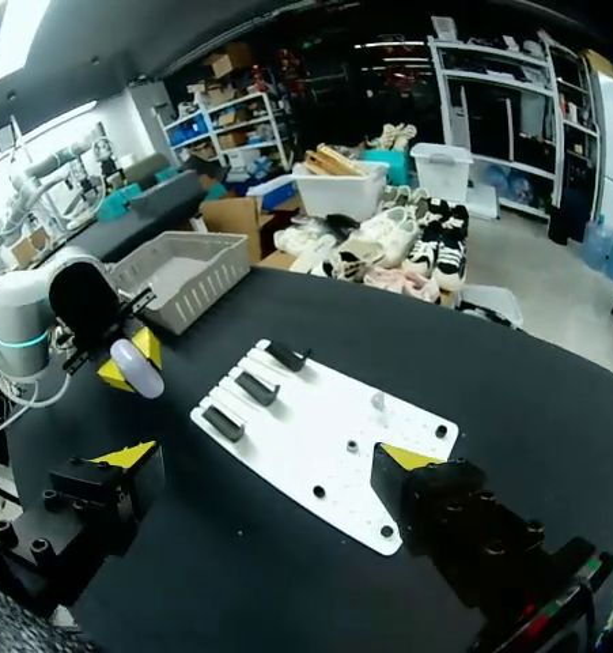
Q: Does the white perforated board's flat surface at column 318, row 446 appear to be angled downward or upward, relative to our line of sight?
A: up
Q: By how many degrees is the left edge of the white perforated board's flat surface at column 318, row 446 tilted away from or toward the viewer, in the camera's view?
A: away by 7°
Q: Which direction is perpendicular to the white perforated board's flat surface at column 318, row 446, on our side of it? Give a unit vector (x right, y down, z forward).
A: (-0.17, -0.71, -0.68)
